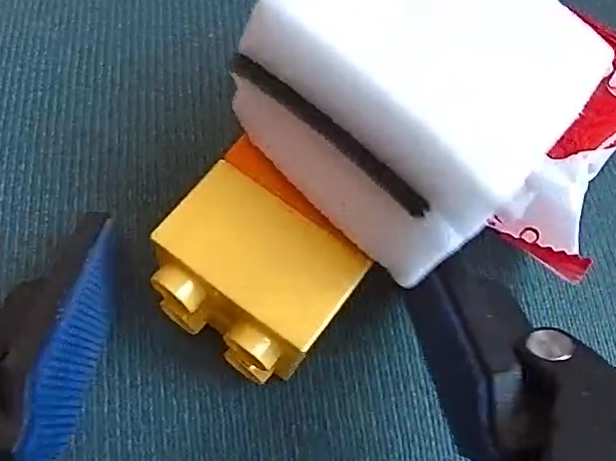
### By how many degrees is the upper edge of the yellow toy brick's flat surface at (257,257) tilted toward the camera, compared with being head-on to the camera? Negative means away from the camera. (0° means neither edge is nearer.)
-14

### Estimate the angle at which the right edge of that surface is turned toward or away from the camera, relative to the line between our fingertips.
away from the camera by 2 degrees

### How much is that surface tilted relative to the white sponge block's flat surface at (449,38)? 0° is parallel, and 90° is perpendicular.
10 degrees

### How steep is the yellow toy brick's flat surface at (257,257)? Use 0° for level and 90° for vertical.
6 degrees

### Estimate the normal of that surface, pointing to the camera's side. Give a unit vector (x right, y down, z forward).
x=0.12, y=-0.29, z=-0.95

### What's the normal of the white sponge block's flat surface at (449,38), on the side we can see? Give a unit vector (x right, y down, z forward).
x=0.19, y=-0.43, z=-0.88

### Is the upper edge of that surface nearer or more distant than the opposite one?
more distant

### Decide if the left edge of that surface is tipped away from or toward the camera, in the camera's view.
toward the camera

